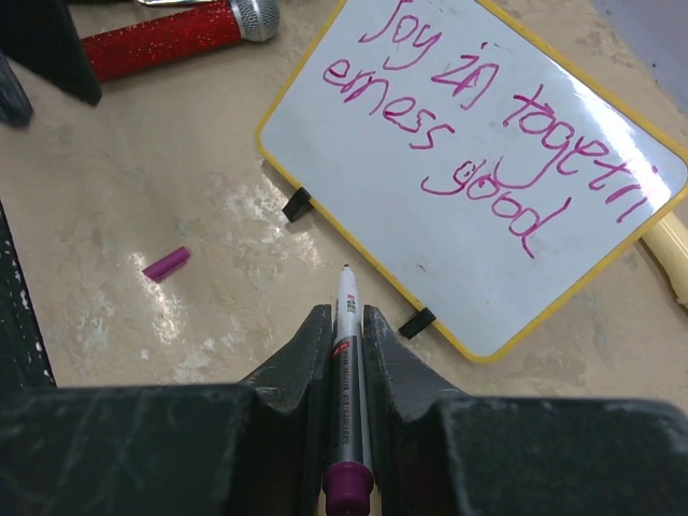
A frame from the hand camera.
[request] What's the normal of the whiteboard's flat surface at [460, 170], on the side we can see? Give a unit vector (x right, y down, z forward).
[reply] [-0.40, 0.11, -0.91]
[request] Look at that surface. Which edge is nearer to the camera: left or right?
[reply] the right edge
